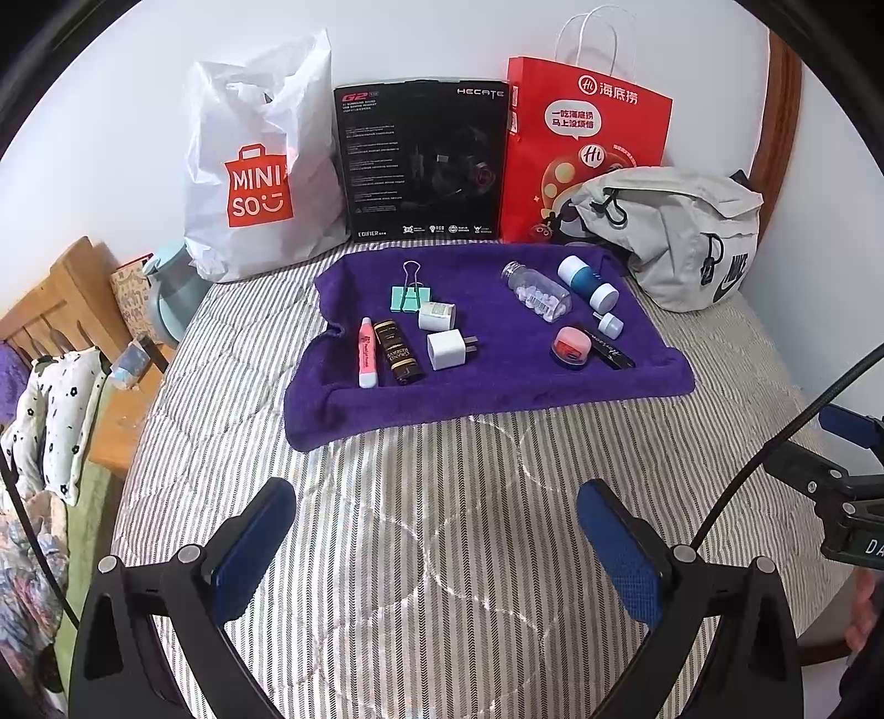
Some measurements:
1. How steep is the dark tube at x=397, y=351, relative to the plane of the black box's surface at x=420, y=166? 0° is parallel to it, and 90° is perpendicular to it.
68 degrees
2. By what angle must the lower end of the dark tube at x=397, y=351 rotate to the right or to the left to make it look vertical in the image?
turn it left by 26 degrees
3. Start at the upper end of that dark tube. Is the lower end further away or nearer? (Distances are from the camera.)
nearer
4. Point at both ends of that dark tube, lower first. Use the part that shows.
x=412, y=383 and x=382, y=319
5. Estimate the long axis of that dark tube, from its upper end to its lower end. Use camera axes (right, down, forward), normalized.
[0.41, 0.70, -0.59]
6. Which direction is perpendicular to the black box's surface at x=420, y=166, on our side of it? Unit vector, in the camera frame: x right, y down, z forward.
[0.04, 0.75, -0.66]
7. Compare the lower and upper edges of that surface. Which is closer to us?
upper
